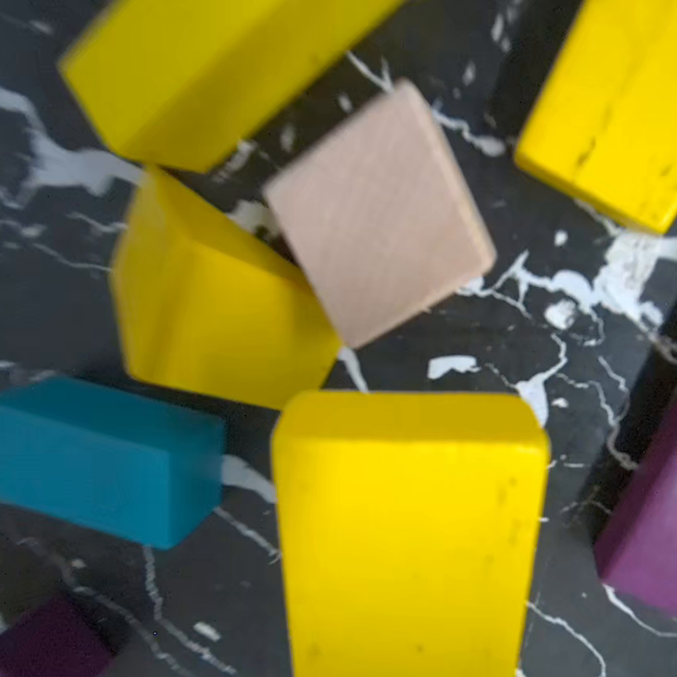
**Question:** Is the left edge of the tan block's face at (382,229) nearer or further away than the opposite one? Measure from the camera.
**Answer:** Further away.

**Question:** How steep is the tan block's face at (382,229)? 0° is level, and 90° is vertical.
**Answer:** 2°.

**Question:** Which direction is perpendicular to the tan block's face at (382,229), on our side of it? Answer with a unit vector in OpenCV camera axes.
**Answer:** x=-0.34, y=0.18, z=-0.93

